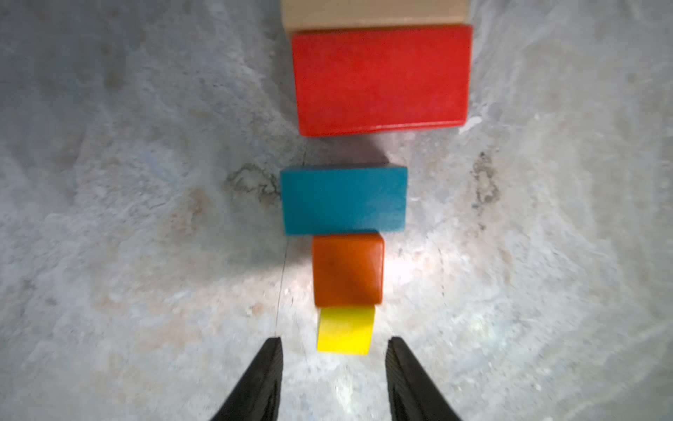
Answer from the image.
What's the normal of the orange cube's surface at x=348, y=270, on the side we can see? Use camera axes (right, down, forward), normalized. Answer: x=0.03, y=0.21, z=-0.98
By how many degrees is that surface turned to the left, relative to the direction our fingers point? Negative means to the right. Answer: -1
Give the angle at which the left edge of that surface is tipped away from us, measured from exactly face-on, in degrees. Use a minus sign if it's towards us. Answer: -5
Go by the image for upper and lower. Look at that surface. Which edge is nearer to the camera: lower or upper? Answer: Upper
